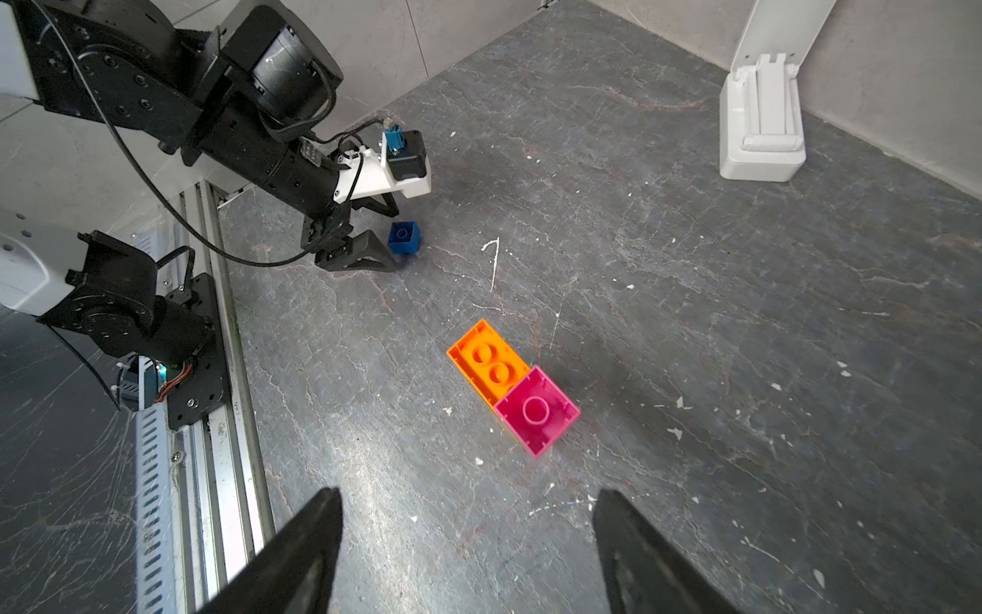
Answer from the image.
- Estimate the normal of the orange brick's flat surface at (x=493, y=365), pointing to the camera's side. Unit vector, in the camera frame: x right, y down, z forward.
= x=-0.20, y=-0.43, z=-0.88
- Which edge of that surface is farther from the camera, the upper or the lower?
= Upper.
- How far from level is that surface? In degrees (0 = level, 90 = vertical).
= 3 degrees.
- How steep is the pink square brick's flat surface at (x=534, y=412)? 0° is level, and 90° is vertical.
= 6 degrees.
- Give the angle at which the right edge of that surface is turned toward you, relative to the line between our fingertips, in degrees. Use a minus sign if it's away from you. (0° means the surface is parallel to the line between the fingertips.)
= 6
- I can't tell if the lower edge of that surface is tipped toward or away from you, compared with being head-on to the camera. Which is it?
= Toward.
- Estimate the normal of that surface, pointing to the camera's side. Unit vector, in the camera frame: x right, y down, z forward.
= x=-0.07, y=-0.49, z=-0.87
